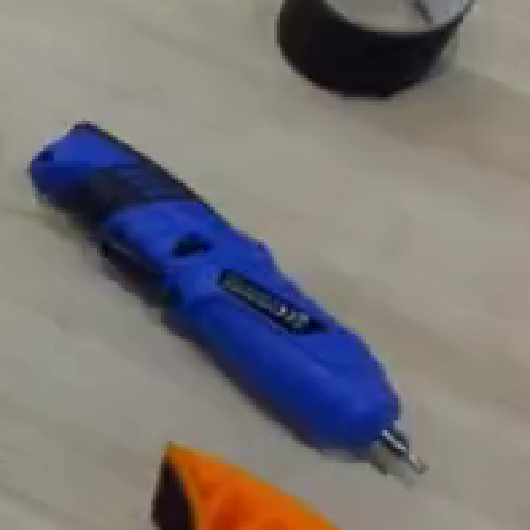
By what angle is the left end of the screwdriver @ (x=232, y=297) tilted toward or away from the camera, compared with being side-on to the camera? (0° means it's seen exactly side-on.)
13° away
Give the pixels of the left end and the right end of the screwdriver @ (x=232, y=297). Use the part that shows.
(x=56, y=133) and (x=421, y=473)
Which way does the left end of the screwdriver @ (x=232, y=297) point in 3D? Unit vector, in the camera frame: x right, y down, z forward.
(-0.71, -0.68, 0.21)
